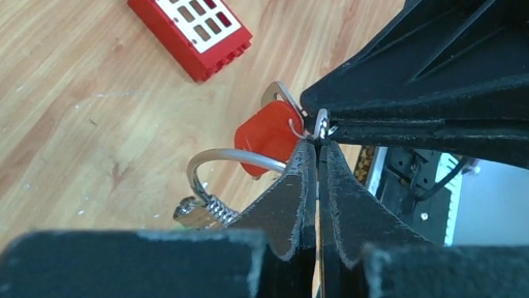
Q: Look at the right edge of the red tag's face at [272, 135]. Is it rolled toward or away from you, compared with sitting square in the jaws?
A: toward me
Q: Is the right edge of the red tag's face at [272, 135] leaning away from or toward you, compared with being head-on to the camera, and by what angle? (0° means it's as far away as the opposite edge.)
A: toward me by 37 degrees
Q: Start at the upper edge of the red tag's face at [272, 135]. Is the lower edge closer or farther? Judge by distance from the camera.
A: farther
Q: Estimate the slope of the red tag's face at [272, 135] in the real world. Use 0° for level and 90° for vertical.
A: 76 degrees
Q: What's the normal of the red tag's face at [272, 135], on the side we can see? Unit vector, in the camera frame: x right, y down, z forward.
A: x=-0.56, y=0.42, z=-0.71
